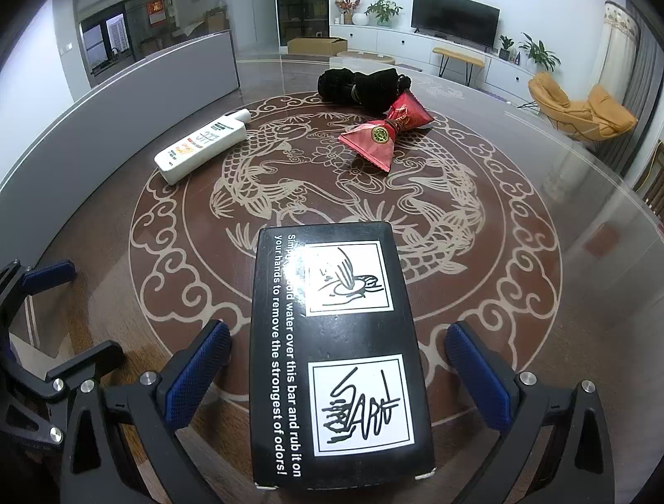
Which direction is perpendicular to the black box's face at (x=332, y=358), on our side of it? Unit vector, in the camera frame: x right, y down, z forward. (0.01, -0.53, -0.85)
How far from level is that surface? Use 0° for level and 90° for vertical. 3 degrees.
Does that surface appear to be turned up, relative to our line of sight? Yes.
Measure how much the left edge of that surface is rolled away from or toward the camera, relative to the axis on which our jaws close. Toward the camera by 1 degree.
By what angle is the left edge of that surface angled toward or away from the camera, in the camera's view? Toward the camera by 1 degree.
